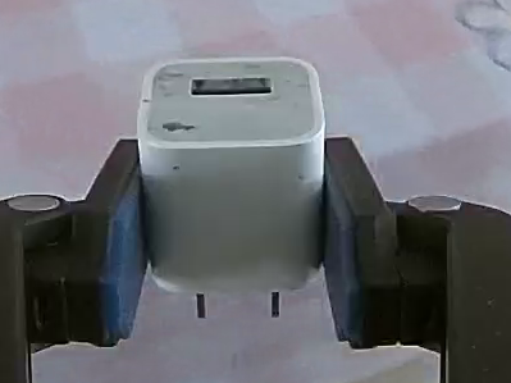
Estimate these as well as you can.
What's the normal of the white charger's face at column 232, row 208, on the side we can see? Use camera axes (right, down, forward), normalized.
(0.02, 0.47, -0.88)
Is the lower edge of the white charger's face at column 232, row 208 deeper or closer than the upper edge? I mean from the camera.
deeper
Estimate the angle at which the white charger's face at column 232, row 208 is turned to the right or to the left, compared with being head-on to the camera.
0°
